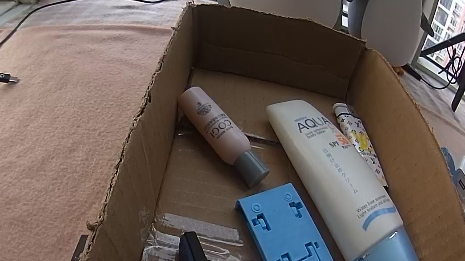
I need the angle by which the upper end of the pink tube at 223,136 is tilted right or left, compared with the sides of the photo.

left by 40°

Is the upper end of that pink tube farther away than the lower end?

yes

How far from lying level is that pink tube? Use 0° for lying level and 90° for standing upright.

10°

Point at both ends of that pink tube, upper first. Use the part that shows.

184,91 and 260,182

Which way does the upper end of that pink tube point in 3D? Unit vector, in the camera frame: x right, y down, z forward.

(-0.62, -0.72, 0.31)

